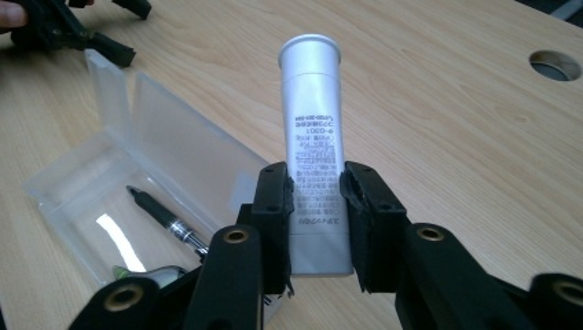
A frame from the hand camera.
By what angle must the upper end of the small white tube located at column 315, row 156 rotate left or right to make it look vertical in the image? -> Turn it 3° right
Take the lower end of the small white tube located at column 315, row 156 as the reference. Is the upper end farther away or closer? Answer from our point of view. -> Farther away
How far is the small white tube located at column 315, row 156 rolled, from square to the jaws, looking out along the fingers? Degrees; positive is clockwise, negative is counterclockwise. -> -2
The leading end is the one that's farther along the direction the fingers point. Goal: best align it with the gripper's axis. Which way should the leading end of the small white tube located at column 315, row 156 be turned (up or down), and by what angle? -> Turn it 55° down
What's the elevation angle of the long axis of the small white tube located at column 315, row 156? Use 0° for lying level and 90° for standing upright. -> 15°
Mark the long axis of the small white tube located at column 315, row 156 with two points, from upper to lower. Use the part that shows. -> column 308, row 34 and column 322, row 275
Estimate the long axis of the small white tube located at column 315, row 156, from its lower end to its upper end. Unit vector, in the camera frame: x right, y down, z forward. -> x=-0.03, y=-0.96, z=0.29
